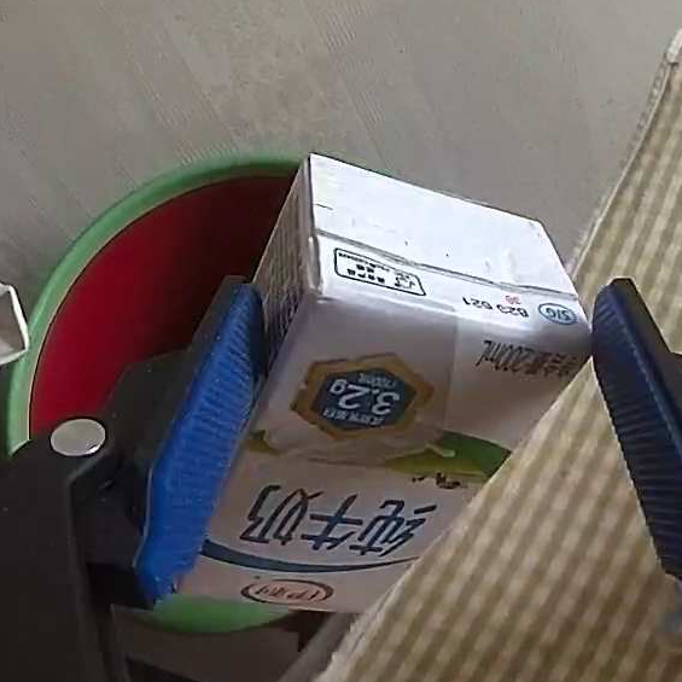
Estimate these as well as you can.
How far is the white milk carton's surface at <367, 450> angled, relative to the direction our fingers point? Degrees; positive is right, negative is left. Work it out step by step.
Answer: Normal (right, down, forward): (0.08, 0.72, -0.69)
Fingers: (0.10, -0.53, 0.84)
Result: 10
